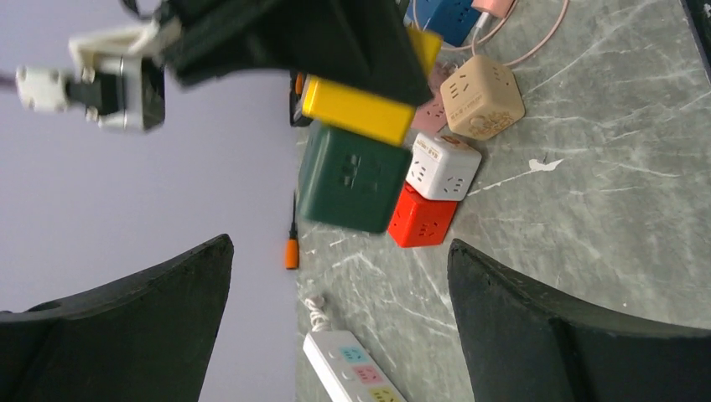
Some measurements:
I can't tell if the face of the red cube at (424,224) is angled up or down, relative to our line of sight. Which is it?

Down.

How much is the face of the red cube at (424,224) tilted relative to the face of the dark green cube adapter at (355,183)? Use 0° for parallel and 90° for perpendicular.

17 degrees.

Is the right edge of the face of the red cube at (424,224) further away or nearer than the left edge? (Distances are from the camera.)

Further away.

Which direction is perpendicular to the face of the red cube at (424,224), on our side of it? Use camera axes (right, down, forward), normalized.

[0.40, 0.48, -0.78]

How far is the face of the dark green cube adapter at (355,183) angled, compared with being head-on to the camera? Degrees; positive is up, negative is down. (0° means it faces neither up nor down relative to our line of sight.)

-17

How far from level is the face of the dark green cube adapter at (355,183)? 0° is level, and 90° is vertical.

74 degrees.

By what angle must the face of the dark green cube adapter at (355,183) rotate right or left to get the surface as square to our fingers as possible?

Turn it 13 degrees left.

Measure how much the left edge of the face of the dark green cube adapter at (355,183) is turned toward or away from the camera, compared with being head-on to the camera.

11 degrees toward the camera.

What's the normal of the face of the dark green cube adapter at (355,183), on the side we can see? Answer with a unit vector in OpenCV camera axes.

[0.19, 0.33, -0.92]

